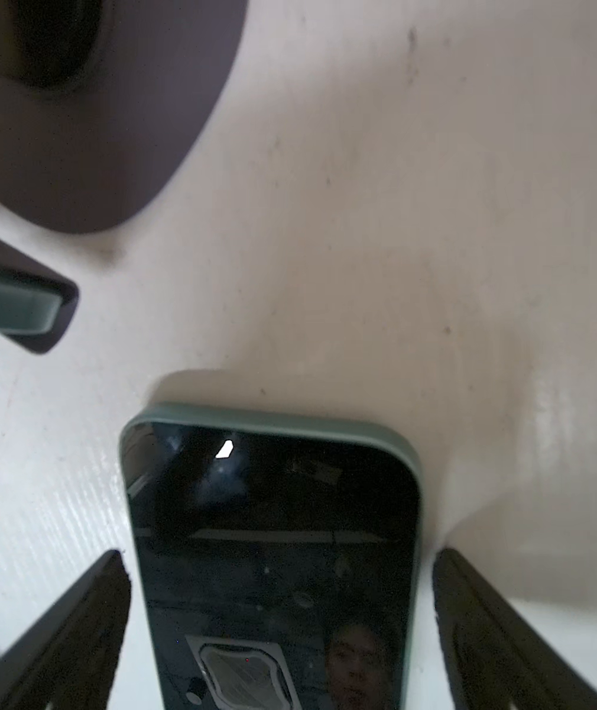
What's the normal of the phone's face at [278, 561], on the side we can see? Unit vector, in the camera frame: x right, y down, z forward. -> x=-0.19, y=0.35, z=-0.92
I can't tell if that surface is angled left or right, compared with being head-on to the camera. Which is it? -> left
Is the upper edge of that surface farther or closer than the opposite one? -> closer
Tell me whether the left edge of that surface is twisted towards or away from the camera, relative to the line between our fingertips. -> away
